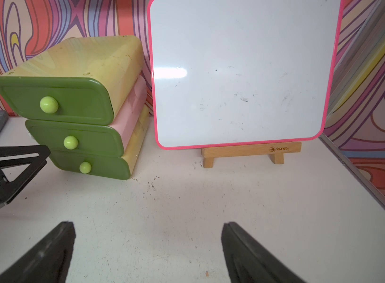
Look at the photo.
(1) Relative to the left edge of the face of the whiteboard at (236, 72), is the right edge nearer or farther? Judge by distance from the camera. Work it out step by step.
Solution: Normal (right, down, forward): [0.22, 0.24, -0.95]
Result: farther
